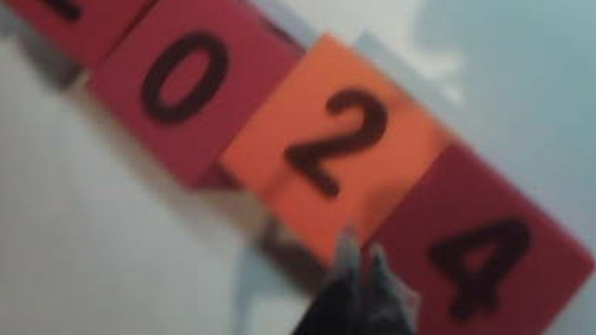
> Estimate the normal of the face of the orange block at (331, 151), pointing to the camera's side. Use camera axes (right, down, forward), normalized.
(-0.35, -0.02, -0.94)
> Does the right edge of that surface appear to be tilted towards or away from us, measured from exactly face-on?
Towards us
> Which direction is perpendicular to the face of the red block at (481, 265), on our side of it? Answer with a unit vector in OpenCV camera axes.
(-0.35, 0.00, -0.94)
